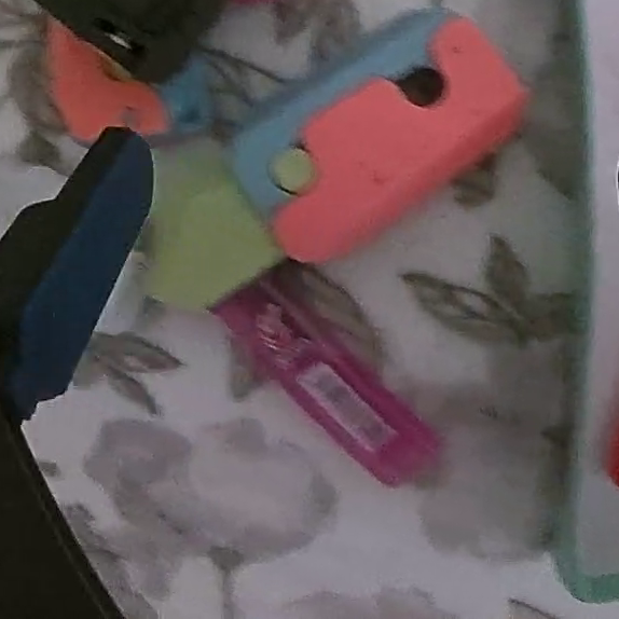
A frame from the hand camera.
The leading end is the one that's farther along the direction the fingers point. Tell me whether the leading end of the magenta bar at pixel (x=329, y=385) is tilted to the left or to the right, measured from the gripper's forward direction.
to the left
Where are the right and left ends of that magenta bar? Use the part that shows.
(x=428, y=473) and (x=236, y=290)
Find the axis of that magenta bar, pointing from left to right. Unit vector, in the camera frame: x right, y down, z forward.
[0.68, 0.73, -0.01]
